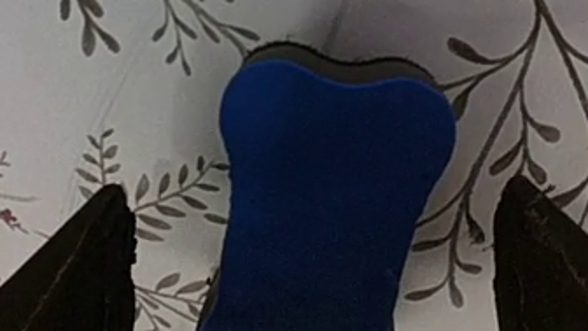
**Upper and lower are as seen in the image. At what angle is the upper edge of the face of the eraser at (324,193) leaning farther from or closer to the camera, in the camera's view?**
25 deg closer to the camera

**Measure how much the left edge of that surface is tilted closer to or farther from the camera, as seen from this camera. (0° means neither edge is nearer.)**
2 deg farther from the camera

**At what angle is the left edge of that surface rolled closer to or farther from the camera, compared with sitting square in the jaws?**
3 deg farther from the camera

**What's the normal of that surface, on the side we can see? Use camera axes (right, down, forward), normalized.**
x=-0.09, y=0.38, z=-0.92

